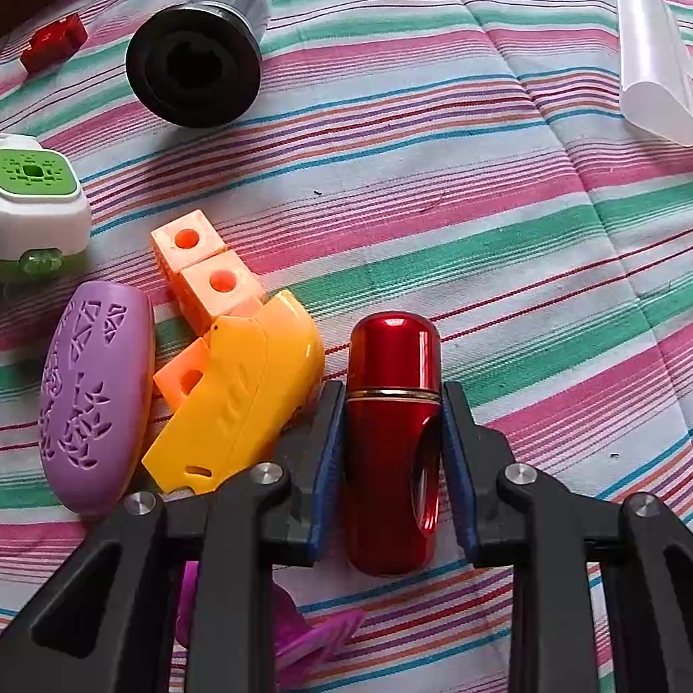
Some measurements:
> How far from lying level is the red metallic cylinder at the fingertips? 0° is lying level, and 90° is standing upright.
4°
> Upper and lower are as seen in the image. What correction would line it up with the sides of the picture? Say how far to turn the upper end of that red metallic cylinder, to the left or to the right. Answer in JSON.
{"turn": "left", "degrees": 3}
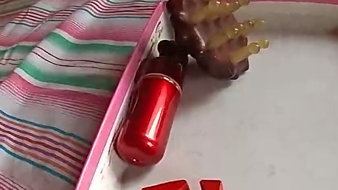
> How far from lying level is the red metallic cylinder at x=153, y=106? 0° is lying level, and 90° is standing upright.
4°
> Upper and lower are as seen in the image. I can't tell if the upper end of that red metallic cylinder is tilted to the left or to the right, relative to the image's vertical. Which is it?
right
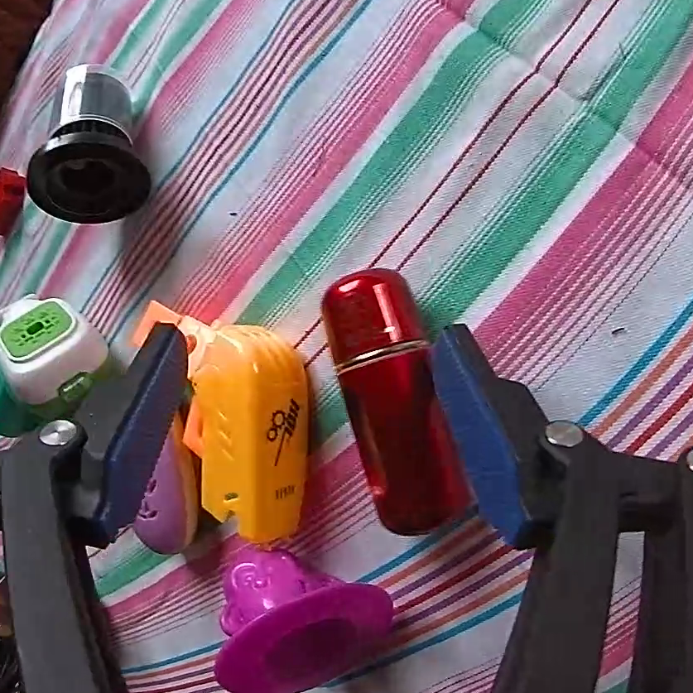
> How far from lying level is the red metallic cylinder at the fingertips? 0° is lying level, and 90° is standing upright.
1°
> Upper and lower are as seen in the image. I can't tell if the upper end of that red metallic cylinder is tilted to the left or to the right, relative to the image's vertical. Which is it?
left
